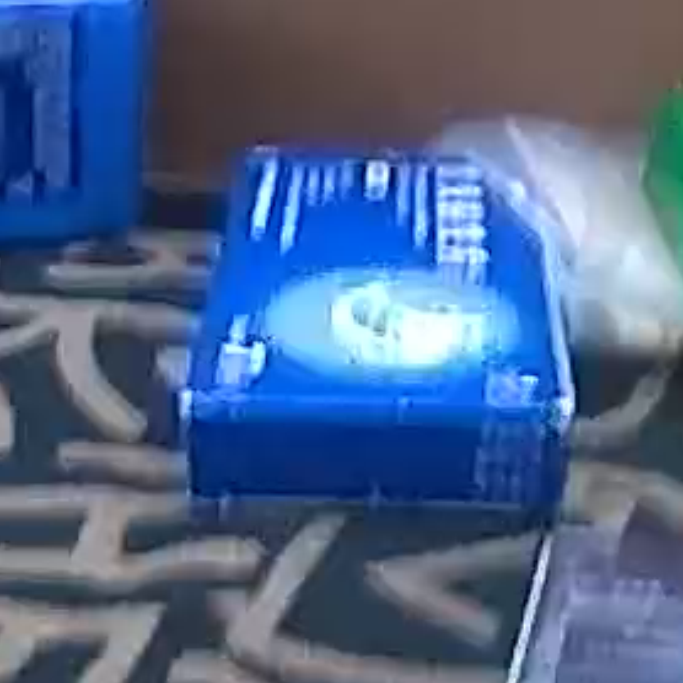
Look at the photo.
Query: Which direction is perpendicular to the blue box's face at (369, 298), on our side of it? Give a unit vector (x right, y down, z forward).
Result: (0.02, -0.91, -0.42)
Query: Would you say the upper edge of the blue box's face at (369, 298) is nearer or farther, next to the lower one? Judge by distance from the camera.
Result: farther
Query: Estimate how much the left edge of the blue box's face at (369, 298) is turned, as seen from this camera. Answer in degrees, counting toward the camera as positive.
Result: 4
